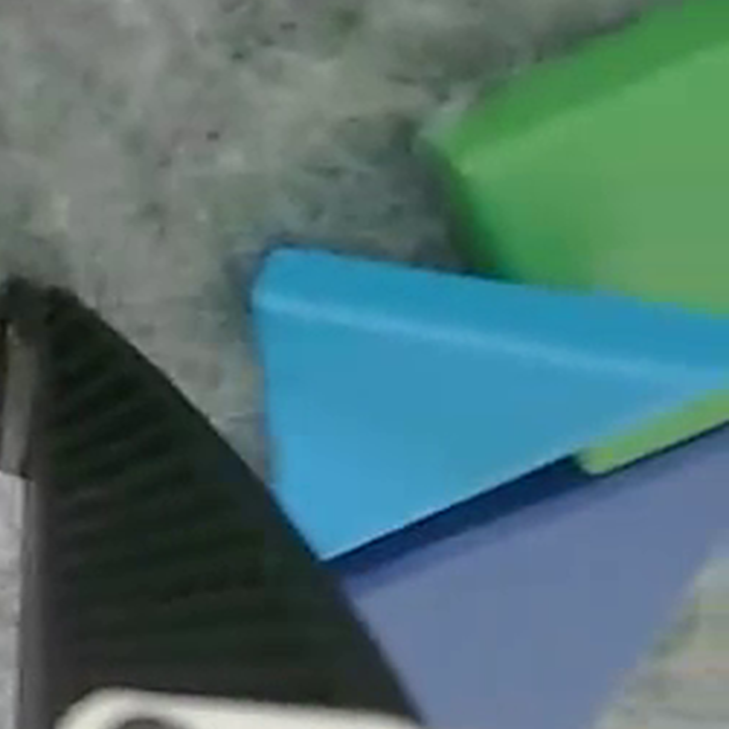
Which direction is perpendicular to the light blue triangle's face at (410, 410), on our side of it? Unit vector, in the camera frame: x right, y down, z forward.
(-0.05, 0.70, -0.71)
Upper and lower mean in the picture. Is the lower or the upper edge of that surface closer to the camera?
The upper edge
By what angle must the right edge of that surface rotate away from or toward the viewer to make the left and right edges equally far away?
Turn it 3 degrees away from the viewer
